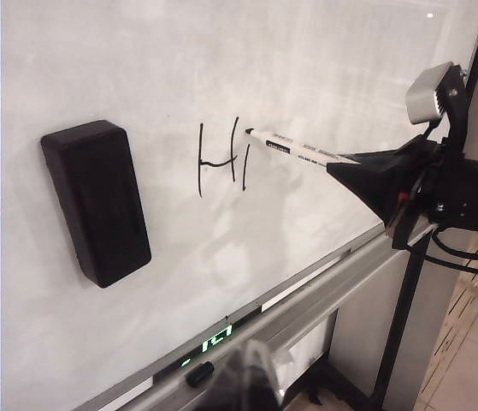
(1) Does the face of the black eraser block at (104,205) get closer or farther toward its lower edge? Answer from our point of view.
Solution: Farther
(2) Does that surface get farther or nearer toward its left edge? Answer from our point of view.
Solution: Nearer
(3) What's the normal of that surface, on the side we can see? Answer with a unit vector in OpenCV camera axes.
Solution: [0.70, 0.36, -0.62]
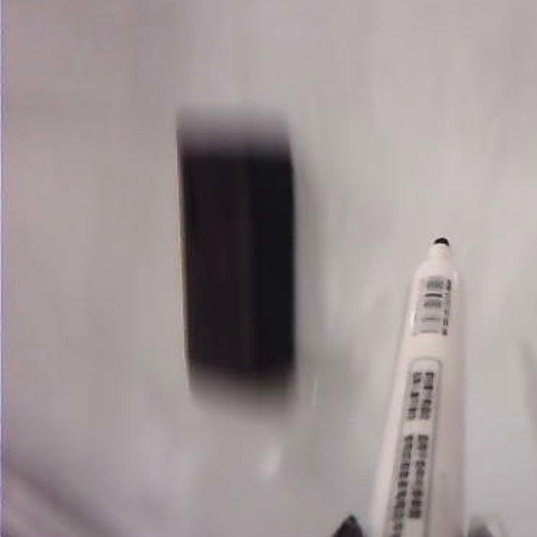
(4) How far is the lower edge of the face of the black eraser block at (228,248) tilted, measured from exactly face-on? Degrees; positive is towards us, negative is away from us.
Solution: -7
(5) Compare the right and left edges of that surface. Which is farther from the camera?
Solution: Left
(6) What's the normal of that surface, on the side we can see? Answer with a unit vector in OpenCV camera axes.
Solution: [-0.68, 0.11, -0.72]
